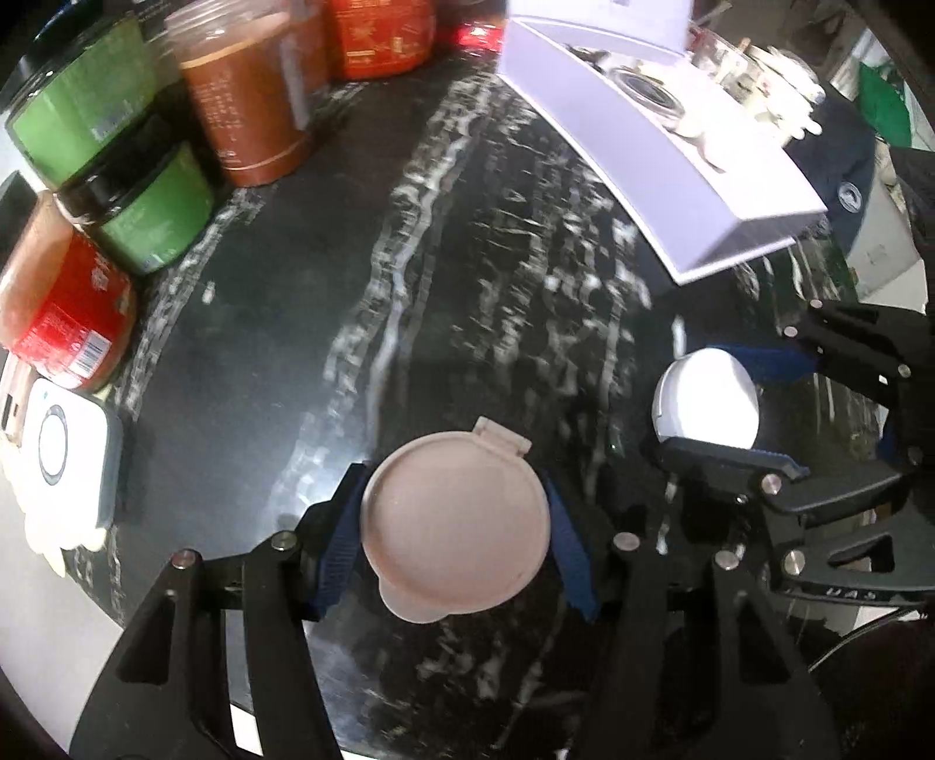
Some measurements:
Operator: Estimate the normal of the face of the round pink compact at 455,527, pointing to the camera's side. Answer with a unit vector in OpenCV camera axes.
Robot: x=0.07, y=-0.34, z=-0.94
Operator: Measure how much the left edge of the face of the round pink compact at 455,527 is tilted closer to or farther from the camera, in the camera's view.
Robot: Closer by 2 degrees
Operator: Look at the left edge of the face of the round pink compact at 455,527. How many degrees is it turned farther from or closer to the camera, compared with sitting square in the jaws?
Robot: Closer by 2 degrees
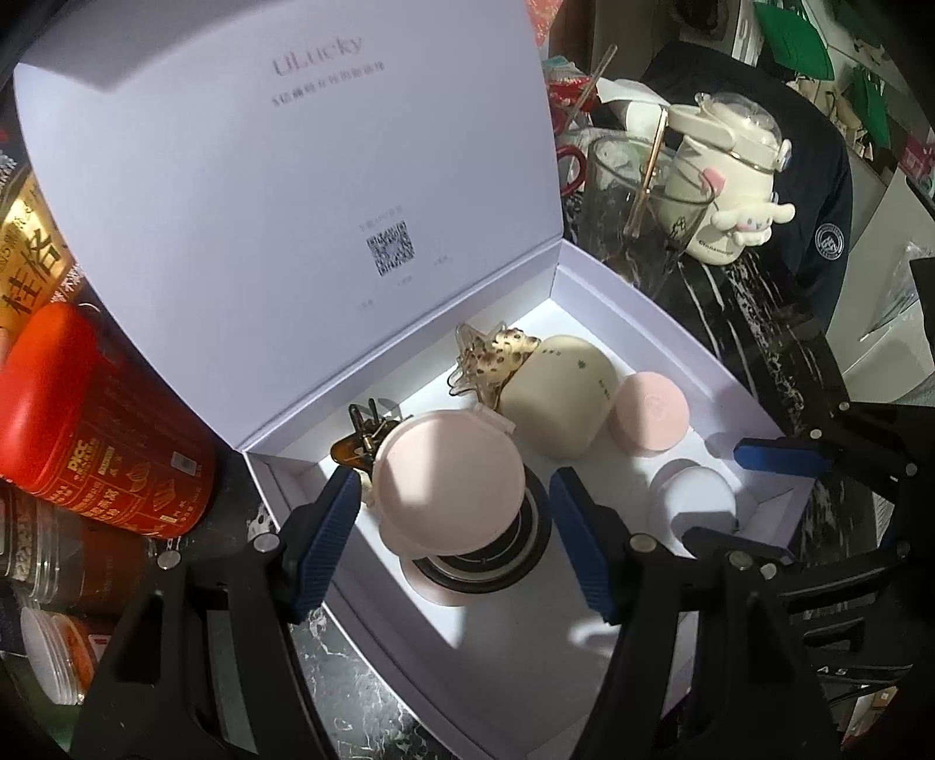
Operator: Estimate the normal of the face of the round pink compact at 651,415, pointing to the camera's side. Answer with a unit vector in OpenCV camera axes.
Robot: x=-0.02, y=-0.42, z=-0.91
